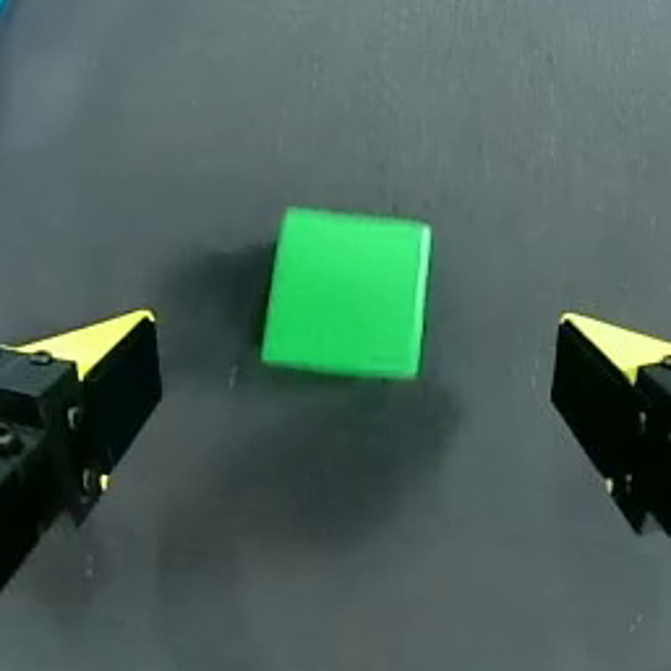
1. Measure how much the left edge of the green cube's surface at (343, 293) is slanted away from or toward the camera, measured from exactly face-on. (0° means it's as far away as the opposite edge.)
1° toward
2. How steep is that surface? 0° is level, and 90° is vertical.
1°
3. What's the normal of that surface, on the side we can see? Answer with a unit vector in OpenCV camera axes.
(0.01, 0.00, -1.00)
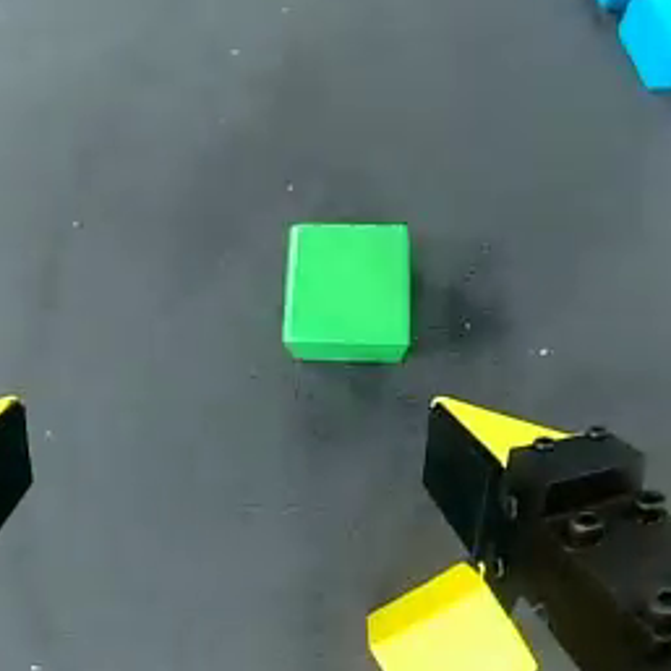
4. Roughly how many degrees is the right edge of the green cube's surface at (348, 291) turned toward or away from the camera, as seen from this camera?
0°
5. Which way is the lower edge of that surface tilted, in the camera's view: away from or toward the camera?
Toward
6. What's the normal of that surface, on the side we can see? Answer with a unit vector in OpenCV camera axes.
(-0.02, -0.19, -0.98)
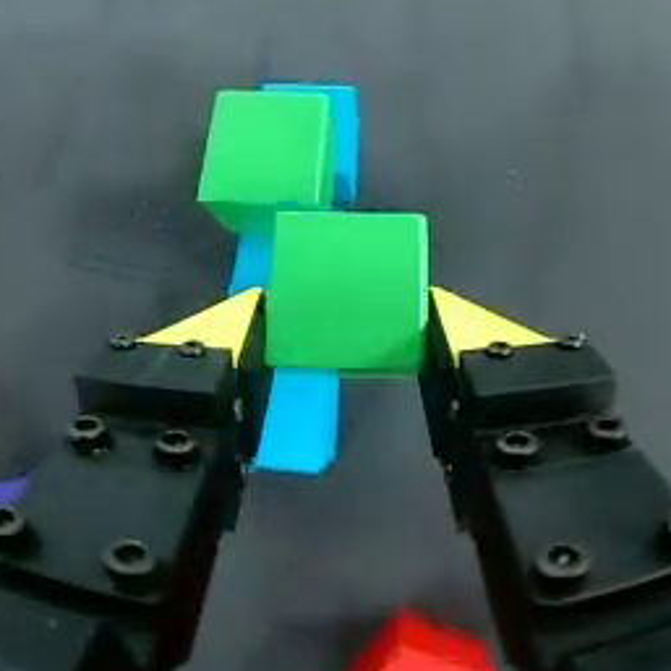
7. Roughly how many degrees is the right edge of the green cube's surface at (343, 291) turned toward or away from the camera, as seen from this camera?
3° toward
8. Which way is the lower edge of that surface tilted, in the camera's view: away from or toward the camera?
Toward
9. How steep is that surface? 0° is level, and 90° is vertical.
2°
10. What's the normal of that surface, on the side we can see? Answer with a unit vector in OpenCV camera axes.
(-0.06, -0.07, -1.00)
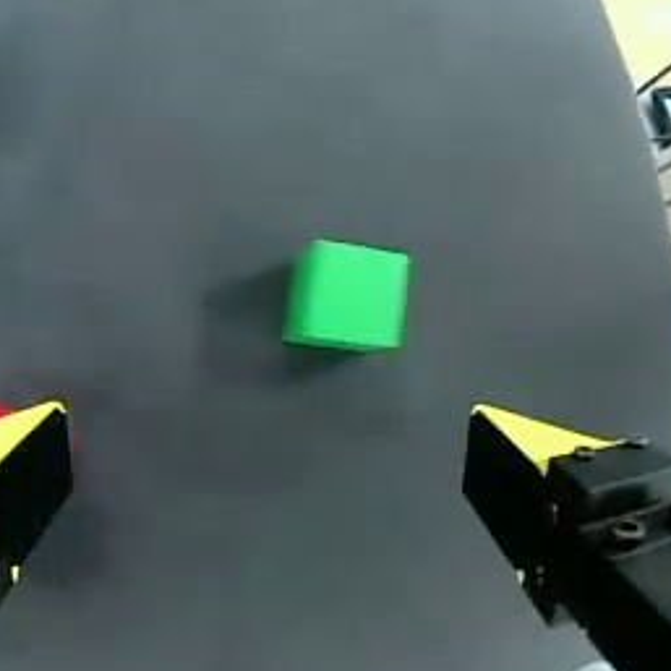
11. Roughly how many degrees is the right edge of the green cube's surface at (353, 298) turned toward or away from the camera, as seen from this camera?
17° away
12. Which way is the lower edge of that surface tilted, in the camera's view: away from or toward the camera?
Toward
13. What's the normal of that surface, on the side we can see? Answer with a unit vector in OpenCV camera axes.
(0.26, -0.07, -0.96)
